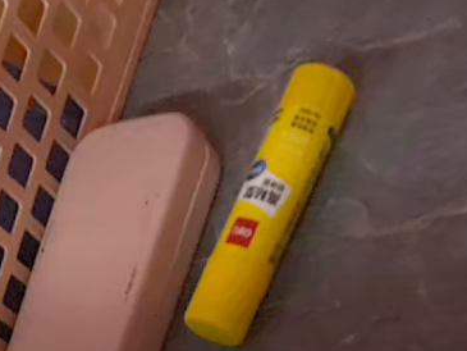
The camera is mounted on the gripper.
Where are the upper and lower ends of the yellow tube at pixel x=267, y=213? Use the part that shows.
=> x=335, y=68 and x=207, y=339
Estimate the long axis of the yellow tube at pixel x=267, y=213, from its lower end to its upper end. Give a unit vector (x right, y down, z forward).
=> (0.40, -0.84, 0.36)
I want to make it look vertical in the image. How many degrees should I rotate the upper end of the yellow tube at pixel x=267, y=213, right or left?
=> Turn it left by 25 degrees.
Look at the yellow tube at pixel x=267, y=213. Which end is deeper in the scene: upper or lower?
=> Upper.
